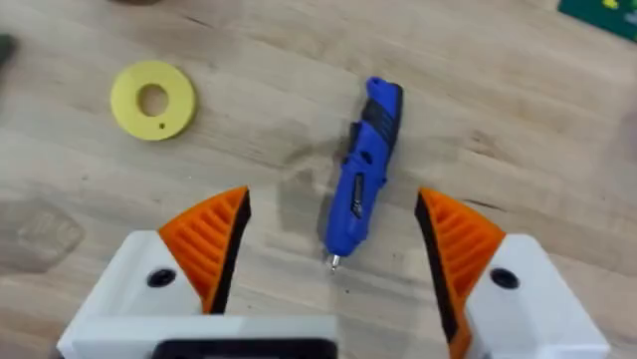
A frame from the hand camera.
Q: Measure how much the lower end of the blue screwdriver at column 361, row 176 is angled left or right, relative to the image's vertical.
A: 18° left
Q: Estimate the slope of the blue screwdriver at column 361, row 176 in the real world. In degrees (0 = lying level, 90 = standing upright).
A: 3°
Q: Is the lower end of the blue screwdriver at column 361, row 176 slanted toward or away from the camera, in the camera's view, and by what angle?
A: 2° toward
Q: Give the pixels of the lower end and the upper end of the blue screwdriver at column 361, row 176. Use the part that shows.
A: column 331, row 271 and column 392, row 81
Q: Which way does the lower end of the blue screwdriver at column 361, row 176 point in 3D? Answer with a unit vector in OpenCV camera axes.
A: (-0.31, 0.95, 0.01)
